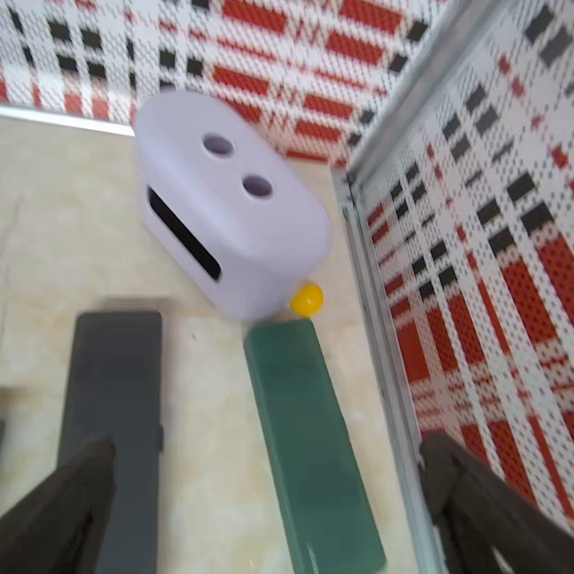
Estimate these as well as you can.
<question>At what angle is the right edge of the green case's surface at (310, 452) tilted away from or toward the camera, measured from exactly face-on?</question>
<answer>Away by 21 degrees</answer>
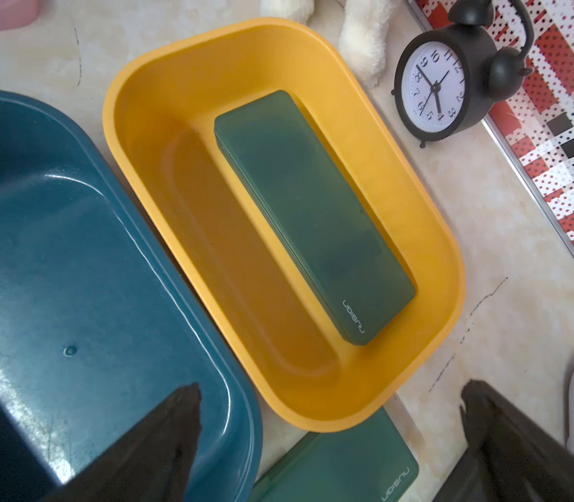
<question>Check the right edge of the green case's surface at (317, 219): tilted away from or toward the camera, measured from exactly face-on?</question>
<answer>Away</answer>
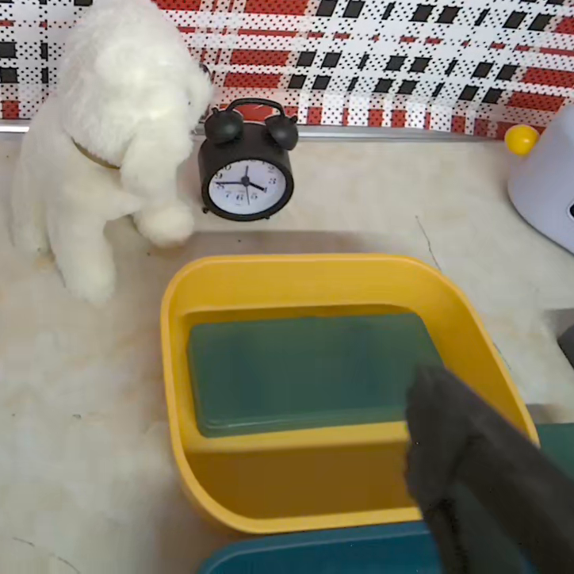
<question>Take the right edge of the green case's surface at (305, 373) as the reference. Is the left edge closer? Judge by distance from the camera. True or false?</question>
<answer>True</answer>
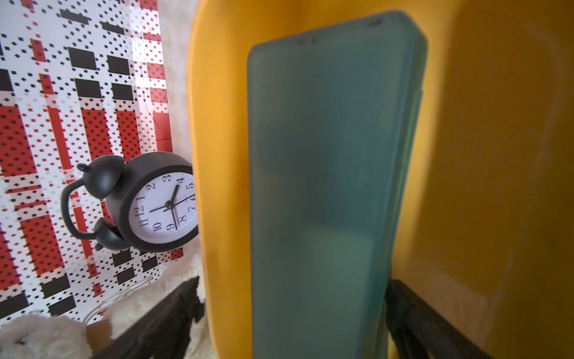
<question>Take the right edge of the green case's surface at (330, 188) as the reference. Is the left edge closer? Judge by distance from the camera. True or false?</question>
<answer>False</answer>
